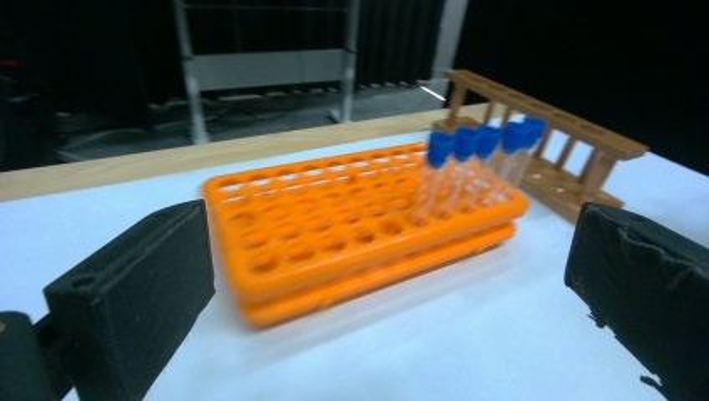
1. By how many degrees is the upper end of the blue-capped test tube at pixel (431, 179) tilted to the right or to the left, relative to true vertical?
0 degrees
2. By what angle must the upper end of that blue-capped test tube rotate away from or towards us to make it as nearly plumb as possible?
Turn it away from us by 3 degrees
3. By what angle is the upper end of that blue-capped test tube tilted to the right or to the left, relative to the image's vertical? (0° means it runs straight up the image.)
Right by 14 degrees
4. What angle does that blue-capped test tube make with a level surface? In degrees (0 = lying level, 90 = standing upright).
87 degrees
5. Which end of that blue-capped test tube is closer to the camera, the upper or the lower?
Upper
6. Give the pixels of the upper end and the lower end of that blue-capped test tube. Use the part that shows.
(442, 132) and (419, 224)
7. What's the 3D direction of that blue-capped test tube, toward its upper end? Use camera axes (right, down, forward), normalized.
[0.08, -0.79, -0.61]
